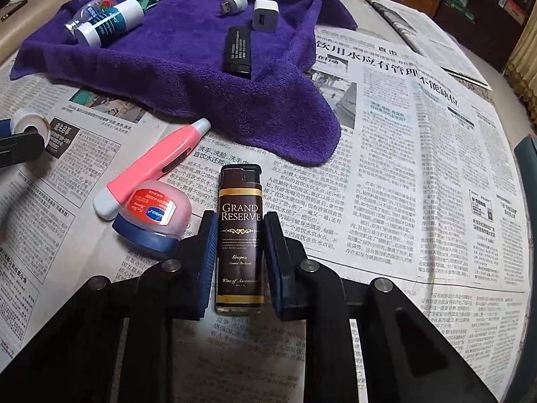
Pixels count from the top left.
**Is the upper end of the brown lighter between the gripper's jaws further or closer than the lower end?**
further

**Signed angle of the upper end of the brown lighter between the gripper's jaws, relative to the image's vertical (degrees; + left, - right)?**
0

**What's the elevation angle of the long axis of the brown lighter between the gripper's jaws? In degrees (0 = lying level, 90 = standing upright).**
0 deg

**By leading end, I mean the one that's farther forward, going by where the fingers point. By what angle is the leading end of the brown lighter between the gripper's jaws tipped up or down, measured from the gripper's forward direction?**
44 deg up

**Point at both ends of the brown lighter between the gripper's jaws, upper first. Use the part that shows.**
(240, 163) and (239, 315)

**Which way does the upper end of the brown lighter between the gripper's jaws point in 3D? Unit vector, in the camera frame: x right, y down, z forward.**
[-0.05, -0.93, 0.36]

